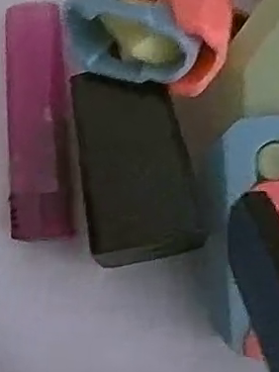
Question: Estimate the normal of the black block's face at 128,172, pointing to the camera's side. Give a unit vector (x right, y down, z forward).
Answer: (-0.03, -0.23, -0.97)

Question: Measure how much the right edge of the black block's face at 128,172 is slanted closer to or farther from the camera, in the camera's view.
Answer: Closer to the camera by 3 degrees

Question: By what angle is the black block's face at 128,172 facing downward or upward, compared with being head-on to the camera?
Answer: Upward by 15 degrees

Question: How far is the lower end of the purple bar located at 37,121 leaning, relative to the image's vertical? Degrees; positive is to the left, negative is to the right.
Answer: -3

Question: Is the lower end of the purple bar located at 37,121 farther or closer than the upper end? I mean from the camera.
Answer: Closer

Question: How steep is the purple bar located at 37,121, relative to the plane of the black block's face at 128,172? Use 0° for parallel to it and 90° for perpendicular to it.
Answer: 3 degrees

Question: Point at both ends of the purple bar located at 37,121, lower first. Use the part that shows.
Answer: 44,241 and 31,2

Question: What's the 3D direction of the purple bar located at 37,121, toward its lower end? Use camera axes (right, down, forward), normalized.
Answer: (0.10, 0.98, -0.18)

